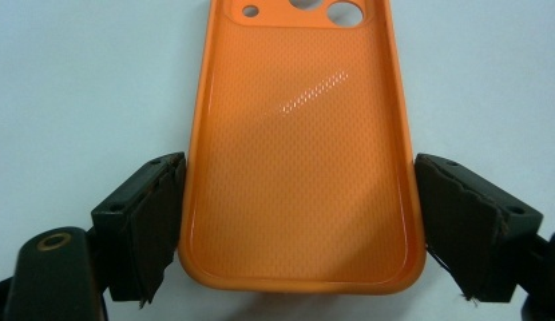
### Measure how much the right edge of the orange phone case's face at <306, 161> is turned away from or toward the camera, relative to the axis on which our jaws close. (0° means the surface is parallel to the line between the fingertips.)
2 deg toward

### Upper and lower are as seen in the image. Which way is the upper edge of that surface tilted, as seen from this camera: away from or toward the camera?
Away

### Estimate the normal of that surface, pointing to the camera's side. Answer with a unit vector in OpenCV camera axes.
[-0.01, -0.34, -0.94]

